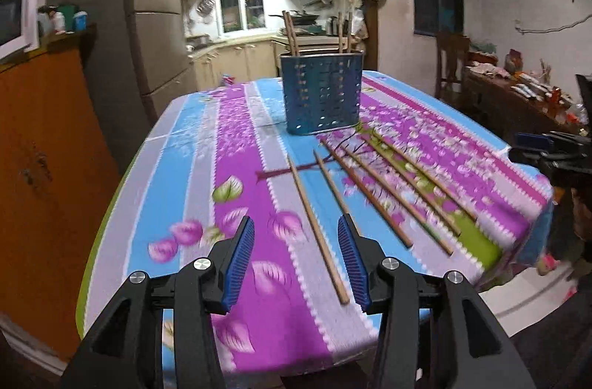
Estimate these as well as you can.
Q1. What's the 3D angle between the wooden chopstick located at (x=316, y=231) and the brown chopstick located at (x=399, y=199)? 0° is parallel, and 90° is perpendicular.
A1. 9 degrees.

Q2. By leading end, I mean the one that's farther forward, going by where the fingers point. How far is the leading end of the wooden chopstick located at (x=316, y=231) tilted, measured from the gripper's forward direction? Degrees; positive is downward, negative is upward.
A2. -19

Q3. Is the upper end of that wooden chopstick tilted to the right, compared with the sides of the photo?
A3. No.

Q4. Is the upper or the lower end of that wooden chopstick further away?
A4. Upper.

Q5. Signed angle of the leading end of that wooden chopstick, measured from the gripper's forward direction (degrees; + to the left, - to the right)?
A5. 14

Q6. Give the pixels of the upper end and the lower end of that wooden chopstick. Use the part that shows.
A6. (x=288, y=156) and (x=345, y=304)

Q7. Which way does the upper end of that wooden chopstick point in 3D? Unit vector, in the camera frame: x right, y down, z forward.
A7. (-0.23, -0.66, 0.71)

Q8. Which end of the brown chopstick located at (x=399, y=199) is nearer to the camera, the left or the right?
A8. Right.

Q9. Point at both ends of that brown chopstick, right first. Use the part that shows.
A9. (x=452, y=253) and (x=343, y=146)

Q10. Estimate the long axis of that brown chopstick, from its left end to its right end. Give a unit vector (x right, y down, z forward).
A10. (0.38, 0.63, -0.68)

